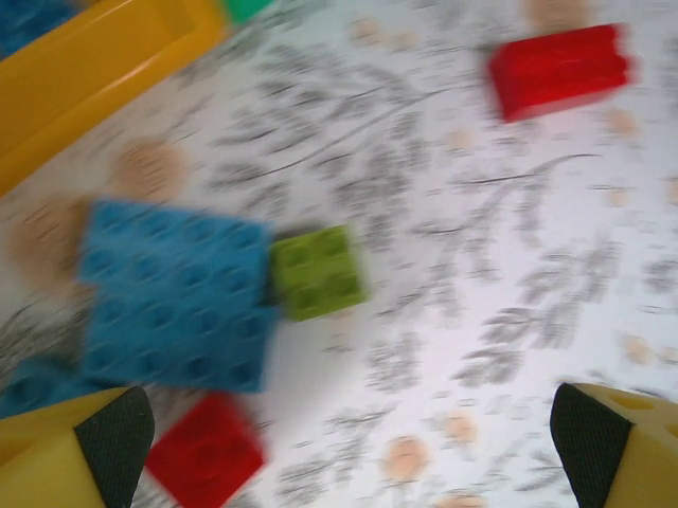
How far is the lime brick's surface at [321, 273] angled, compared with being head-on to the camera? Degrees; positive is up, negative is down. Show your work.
Normal (right, down, forward): (0.10, -0.14, -0.99)
Result: 5
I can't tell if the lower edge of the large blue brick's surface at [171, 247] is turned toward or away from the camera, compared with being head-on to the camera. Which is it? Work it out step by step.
Normal (right, down, forward): (0.15, -0.16, -0.98)
Result: Toward.
